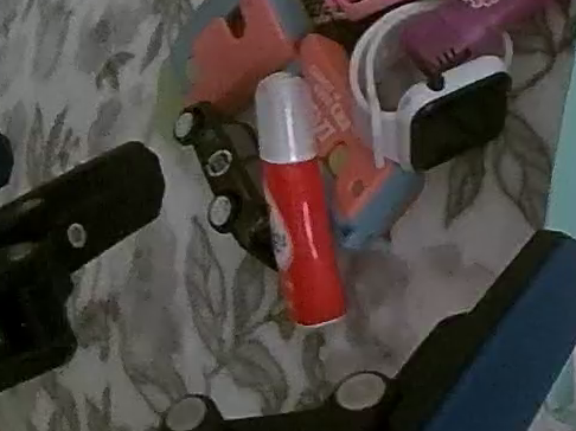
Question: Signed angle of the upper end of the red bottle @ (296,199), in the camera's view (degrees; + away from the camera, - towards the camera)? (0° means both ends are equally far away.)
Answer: -10

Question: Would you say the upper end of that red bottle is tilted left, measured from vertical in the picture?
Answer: Yep.

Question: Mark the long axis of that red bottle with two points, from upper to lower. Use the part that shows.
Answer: (282,72) and (322,325)

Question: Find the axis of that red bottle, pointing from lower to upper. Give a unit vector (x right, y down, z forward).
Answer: [-0.14, -0.97, -0.19]

